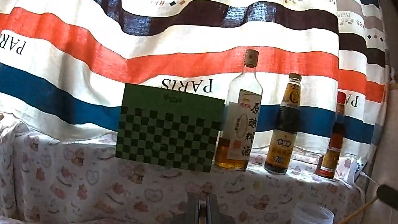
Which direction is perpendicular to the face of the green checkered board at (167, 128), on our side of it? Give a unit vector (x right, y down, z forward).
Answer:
[0.10, 0.04, -0.99]
